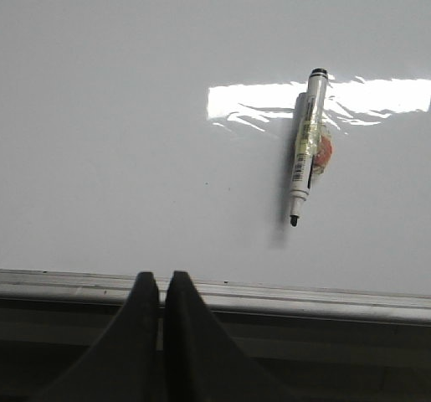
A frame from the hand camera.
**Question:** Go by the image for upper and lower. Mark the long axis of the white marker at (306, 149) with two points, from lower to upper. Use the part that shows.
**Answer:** (293, 225) and (319, 68)

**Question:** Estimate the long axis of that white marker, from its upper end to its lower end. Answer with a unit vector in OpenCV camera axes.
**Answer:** (-0.21, 0.93, -0.31)

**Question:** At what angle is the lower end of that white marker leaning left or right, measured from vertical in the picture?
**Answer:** Left by 10°

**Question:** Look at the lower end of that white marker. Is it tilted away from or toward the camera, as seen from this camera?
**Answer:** Toward the camera

